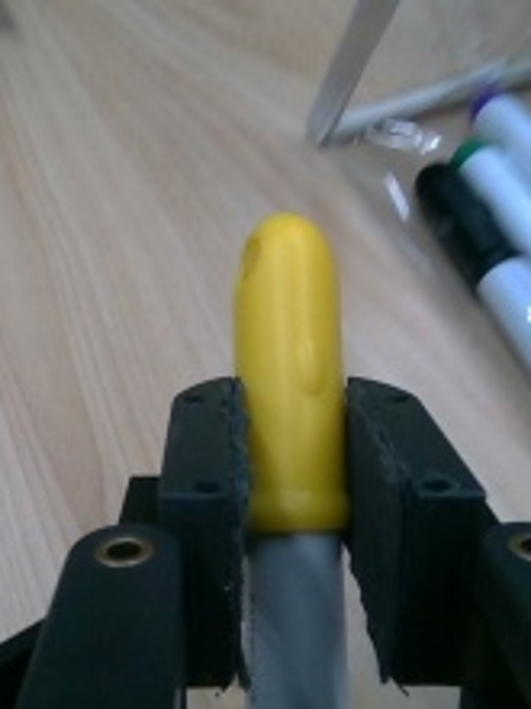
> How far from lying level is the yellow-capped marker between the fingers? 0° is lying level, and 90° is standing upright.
16°.
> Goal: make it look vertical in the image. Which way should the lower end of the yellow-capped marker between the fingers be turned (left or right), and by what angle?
Turn it left by 3°.
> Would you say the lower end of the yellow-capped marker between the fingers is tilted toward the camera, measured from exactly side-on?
Yep.
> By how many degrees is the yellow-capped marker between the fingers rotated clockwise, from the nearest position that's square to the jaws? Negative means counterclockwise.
-2
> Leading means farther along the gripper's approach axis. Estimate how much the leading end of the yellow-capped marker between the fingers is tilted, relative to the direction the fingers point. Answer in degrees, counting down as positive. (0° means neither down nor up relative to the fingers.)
-54
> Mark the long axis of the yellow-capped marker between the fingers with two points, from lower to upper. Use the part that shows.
(301, 531) and (283, 213)
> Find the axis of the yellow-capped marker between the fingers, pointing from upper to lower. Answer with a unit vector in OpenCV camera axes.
[0.04, 0.93, -0.36]
